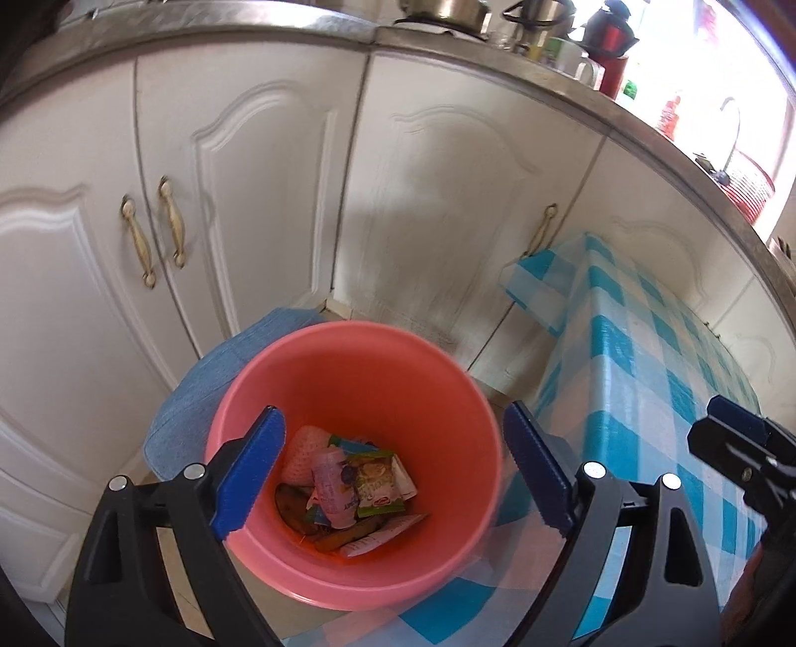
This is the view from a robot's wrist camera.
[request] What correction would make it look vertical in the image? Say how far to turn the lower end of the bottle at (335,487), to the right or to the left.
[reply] turn it left by 14 degrees
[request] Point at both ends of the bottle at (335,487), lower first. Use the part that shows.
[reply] (346,528) and (326,447)
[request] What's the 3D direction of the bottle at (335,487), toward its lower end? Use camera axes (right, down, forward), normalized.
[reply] x=0.19, y=0.97, z=-0.17
